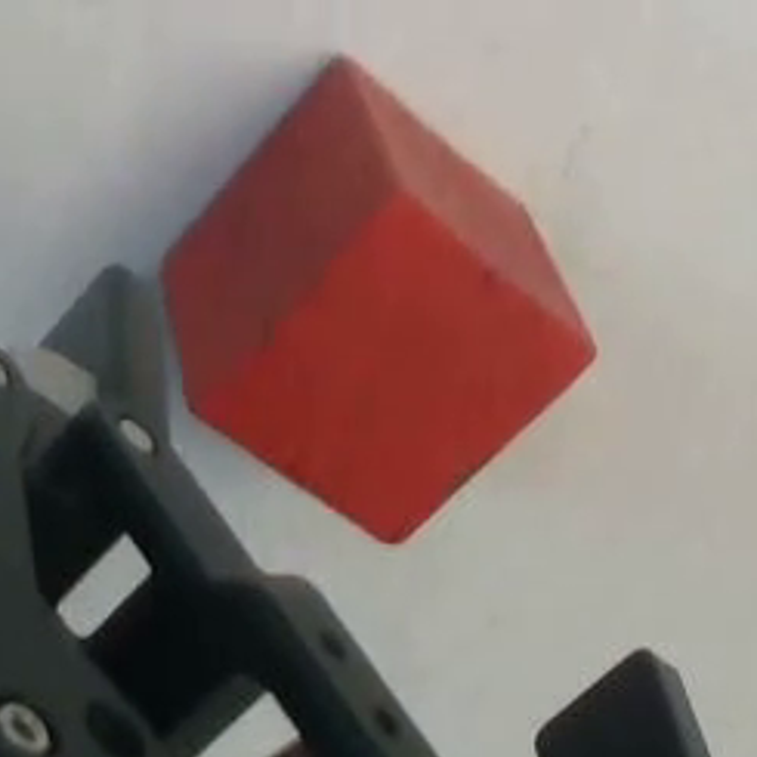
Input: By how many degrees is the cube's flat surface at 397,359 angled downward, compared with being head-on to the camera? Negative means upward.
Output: 34
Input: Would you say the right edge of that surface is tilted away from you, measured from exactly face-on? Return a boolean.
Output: true
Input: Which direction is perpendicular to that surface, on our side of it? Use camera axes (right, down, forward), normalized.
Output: x=0.19, y=0.56, z=-0.81
